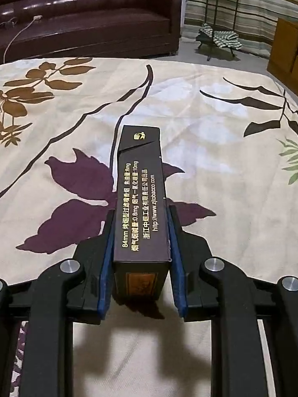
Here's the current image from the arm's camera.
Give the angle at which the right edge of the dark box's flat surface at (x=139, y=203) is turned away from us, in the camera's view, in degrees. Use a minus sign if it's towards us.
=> 2
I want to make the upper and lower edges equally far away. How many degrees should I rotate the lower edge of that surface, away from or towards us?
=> turn it 37° away from us
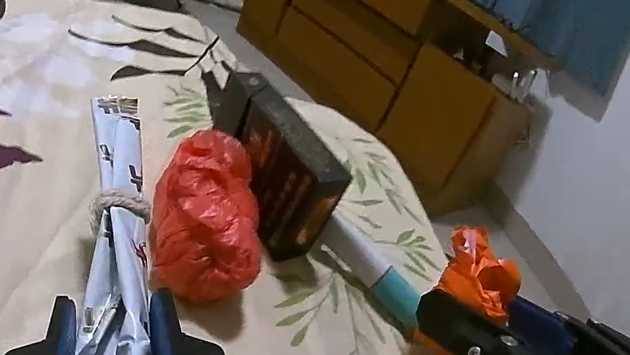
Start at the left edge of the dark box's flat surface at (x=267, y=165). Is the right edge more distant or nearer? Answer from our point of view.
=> nearer
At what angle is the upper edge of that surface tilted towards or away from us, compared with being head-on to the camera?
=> 5° towards
